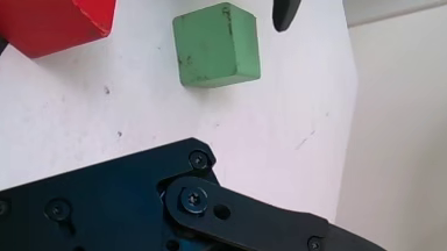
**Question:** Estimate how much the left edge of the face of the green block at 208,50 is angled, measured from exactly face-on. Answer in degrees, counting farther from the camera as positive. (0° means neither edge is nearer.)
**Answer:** 26

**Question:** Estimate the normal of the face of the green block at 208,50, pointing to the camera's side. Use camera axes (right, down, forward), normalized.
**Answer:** (-0.42, 0.05, -0.91)

